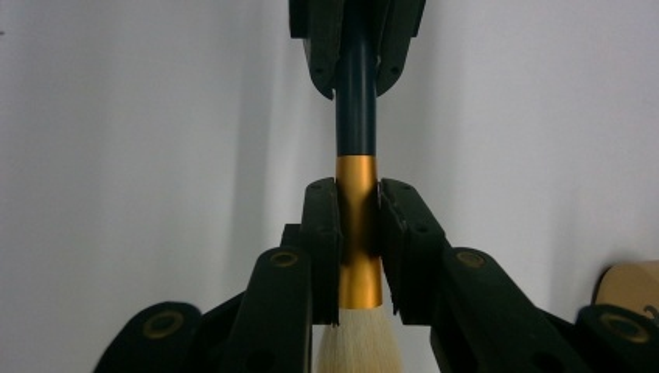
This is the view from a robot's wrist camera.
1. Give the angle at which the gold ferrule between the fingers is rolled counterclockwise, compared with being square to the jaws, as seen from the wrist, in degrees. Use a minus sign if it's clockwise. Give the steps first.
Ends: upper column 357, row 155; lower column 360, row 308
Axis, lower to upper (right, down, forward): (-0.02, -1.00, -0.03)
Fingers: (-0.01, -0.31, 0.95)
Result: 2
